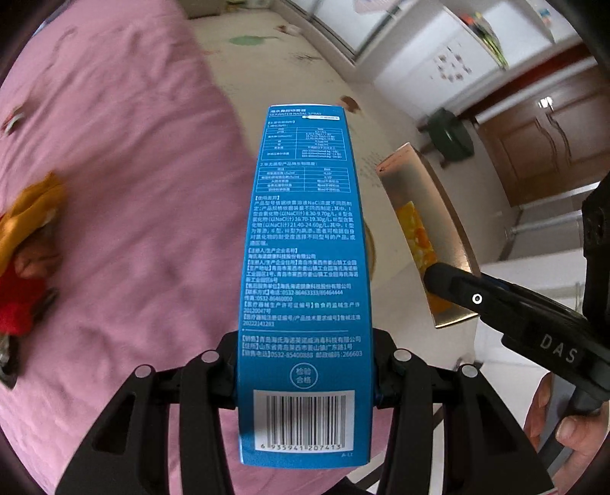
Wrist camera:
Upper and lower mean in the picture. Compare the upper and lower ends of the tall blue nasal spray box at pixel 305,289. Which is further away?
Upper.
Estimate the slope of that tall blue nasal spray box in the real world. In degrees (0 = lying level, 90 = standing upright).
11 degrees.
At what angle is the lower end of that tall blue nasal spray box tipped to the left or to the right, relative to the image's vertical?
1 degree right.
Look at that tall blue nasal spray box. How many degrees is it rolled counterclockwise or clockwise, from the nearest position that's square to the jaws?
1 degree CCW.
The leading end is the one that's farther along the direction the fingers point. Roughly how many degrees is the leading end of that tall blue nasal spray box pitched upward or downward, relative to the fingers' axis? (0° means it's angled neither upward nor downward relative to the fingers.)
53 degrees up.
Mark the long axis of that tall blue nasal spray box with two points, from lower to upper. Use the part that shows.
307,471 and 303,104
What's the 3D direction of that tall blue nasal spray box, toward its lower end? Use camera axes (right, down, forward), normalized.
(0.01, 0.92, -0.40)
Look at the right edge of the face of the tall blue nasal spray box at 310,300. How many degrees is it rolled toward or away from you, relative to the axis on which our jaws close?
1 degree toward.
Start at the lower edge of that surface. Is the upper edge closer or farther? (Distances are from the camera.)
Farther.
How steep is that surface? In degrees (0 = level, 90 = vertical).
26 degrees.
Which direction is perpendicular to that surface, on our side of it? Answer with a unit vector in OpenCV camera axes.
(-0.01, -0.40, -0.92)
